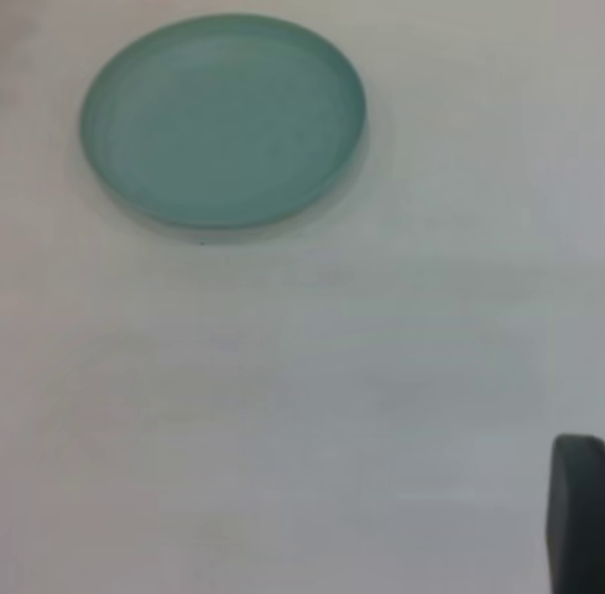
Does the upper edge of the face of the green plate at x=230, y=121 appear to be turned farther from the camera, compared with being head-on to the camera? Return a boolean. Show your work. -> Normal (right, down, forward): [-0.06, -0.48, -0.87]
Result: true
